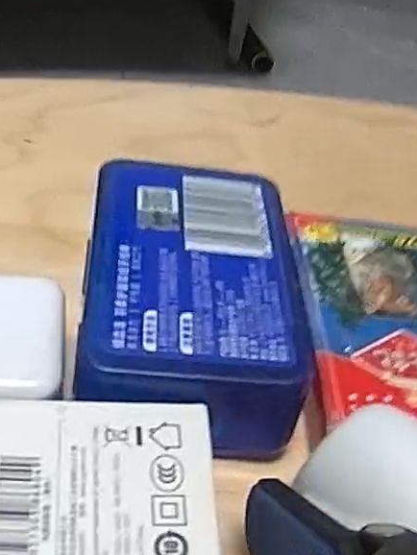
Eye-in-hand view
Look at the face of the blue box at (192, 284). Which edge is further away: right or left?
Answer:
Right.
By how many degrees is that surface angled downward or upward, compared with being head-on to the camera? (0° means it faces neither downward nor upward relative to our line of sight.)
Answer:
46° up.
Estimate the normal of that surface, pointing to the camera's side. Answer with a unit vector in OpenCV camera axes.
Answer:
x=0.16, y=-0.72, z=-0.67
